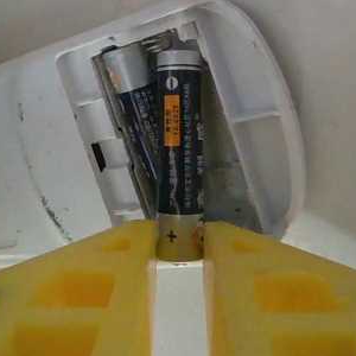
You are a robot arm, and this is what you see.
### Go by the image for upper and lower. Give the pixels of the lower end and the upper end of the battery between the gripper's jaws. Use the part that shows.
(180, 261) and (181, 50)

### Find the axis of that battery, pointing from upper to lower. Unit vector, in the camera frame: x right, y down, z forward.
x=-0.01, y=0.99, z=0.15

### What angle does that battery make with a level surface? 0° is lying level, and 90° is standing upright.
15 deg

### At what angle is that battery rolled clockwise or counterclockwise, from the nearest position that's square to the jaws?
0 deg

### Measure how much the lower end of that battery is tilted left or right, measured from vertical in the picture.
0 deg

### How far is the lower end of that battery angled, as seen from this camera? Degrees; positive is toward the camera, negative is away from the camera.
-6

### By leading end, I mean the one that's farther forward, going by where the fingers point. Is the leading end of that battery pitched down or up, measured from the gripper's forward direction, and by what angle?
60 deg up

